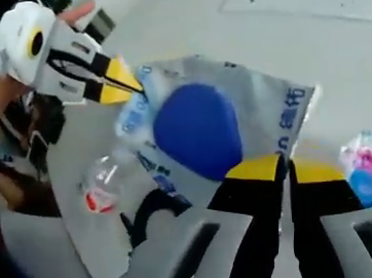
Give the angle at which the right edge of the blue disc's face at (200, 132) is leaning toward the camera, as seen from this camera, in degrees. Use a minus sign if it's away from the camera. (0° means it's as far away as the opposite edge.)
45

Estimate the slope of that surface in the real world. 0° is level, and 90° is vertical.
15°.

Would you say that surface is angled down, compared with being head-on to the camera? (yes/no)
No.

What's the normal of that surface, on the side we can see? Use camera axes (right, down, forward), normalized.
(-0.74, -0.11, -0.66)

